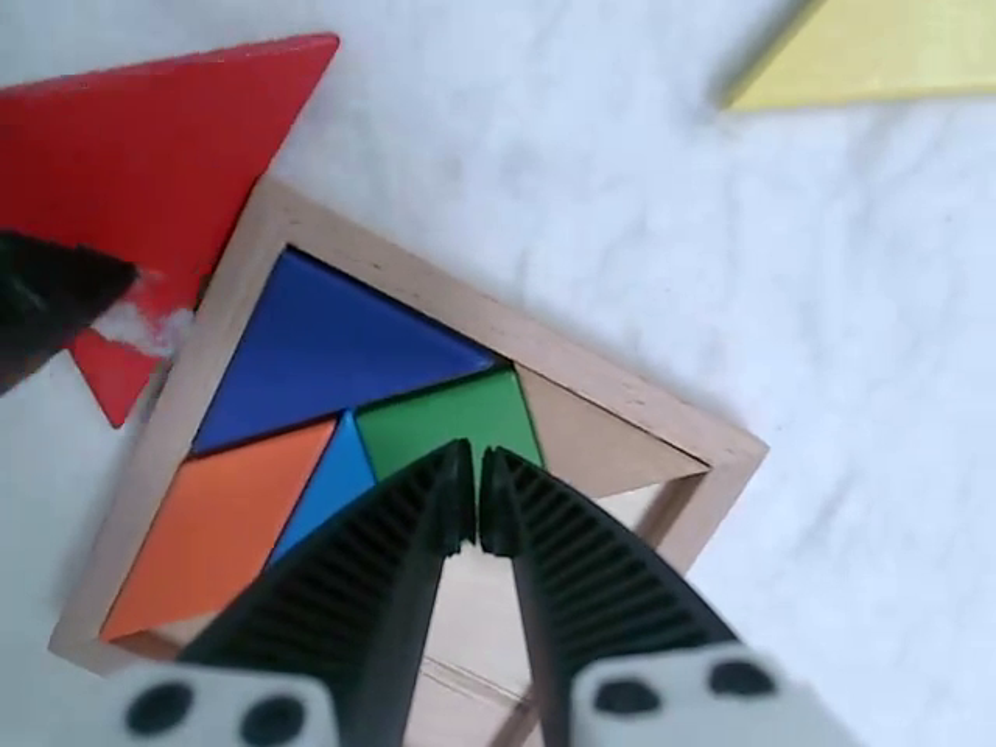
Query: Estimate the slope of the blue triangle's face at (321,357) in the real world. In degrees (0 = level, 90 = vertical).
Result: 3 degrees.
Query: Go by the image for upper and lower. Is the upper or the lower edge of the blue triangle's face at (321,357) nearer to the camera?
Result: The upper edge.
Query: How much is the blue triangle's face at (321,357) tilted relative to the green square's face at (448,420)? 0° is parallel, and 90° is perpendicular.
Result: 1 degree.
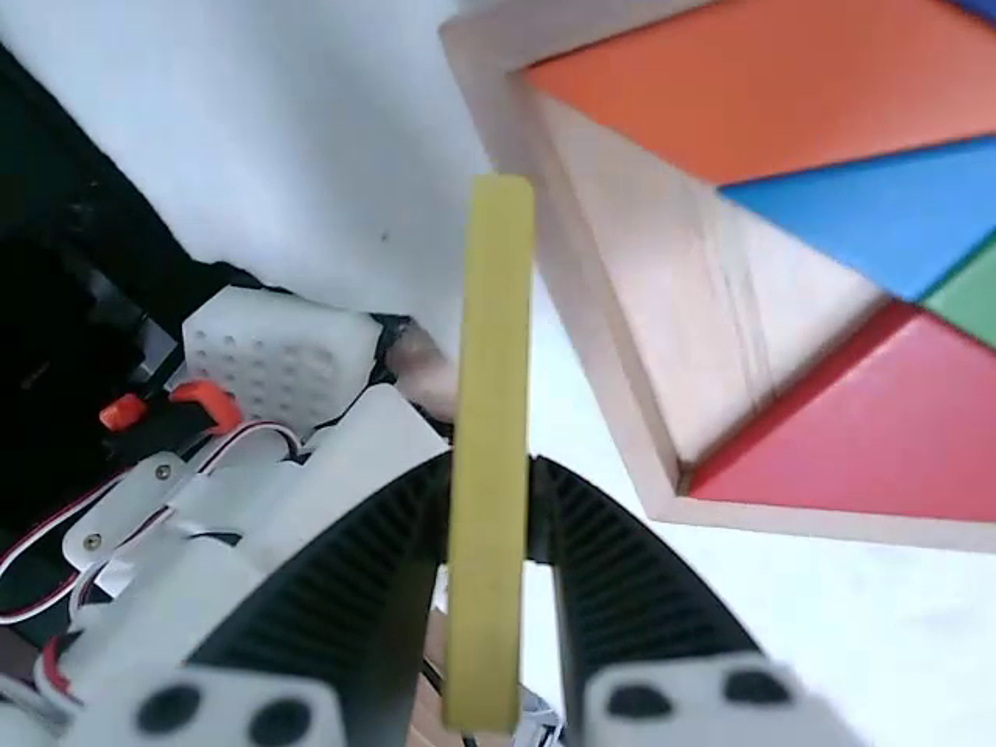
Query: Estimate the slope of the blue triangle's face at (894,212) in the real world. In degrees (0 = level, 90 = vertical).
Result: 2 degrees.
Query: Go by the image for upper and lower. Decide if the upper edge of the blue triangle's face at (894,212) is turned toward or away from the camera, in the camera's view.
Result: Toward the camera.
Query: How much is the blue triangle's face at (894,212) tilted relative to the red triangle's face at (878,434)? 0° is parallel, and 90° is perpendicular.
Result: 2 degrees.
